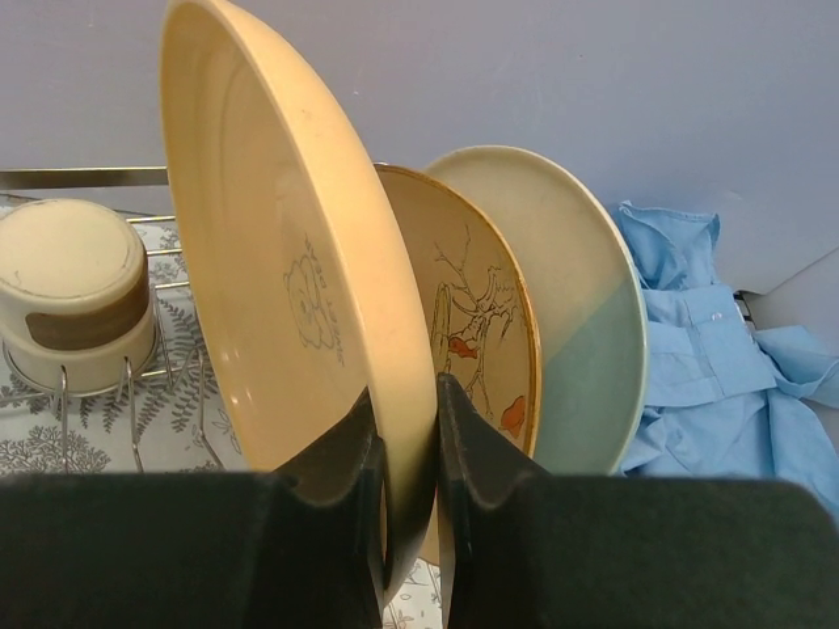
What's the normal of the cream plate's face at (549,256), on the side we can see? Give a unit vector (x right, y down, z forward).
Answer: (-0.77, 0.07, -0.64)
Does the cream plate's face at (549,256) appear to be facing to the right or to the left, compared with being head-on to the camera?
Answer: Left
